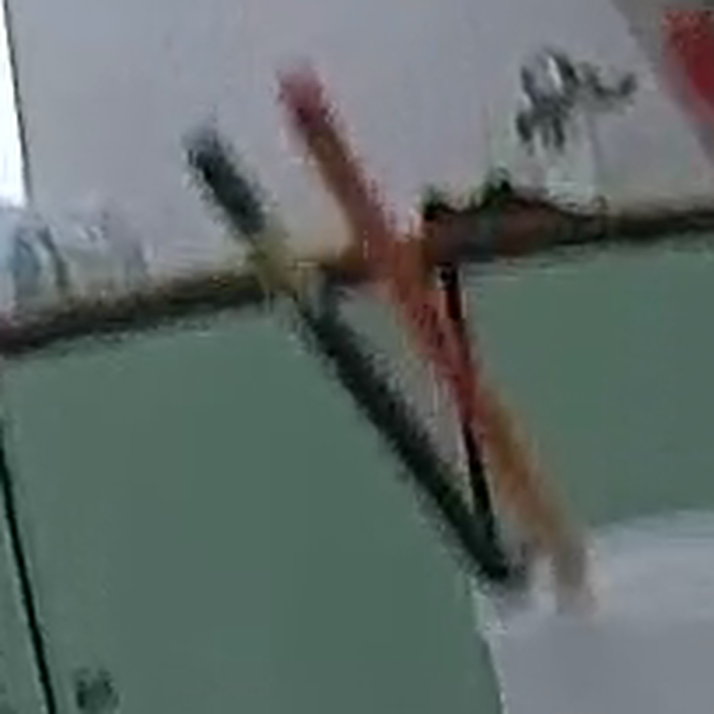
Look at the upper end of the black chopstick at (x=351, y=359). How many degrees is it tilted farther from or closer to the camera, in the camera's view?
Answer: 13° farther.
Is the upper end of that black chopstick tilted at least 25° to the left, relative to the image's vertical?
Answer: Yep.
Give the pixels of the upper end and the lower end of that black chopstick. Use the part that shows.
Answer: (x=189, y=135) and (x=513, y=587)
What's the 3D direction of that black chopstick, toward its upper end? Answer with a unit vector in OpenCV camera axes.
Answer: [-0.56, -0.80, 0.22]
